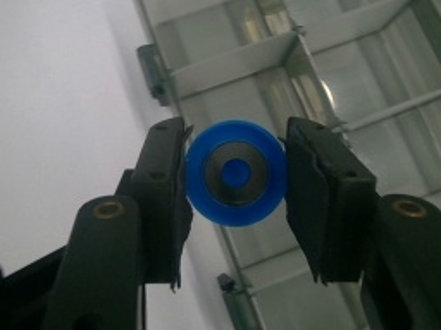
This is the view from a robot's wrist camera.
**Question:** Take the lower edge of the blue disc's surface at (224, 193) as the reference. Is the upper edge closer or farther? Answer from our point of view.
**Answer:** closer

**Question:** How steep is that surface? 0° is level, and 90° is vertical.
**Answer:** 14°

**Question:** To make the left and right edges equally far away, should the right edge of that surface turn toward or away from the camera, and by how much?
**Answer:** turn it toward the camera by 3°

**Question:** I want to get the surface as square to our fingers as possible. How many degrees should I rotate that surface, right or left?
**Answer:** turn it right by 1°

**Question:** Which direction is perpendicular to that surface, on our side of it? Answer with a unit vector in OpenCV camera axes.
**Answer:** [0.04, 0.14, -0.99]

